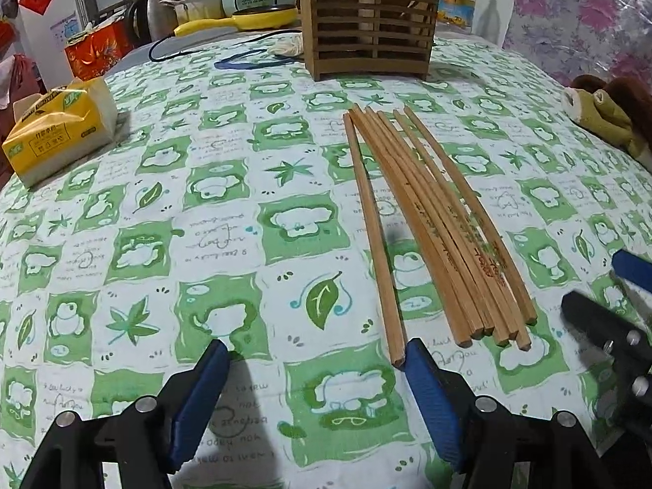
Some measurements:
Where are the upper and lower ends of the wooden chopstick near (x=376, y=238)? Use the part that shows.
(x=344, y=113) and (x=399, y=366)
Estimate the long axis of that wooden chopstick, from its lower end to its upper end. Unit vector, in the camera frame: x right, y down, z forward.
x=-0.07, y=-0.78, z=0.62
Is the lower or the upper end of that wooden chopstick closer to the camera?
lower
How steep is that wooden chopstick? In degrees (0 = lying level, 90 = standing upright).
0 degrees
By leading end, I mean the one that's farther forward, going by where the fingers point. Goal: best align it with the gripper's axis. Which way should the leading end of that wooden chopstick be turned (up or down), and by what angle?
turn it down by 40 degrees
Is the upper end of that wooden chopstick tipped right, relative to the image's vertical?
no
